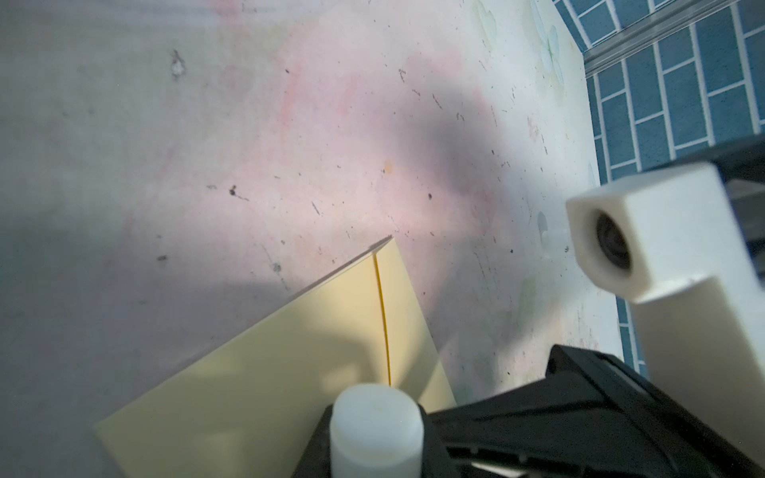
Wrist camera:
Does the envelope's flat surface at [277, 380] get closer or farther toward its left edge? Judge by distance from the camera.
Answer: Closer.
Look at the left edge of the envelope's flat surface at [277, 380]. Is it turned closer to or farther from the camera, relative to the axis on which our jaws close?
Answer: Closer to the camera.
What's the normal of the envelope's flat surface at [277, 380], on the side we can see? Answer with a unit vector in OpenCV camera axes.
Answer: (0.66, -0.17, -0.74)
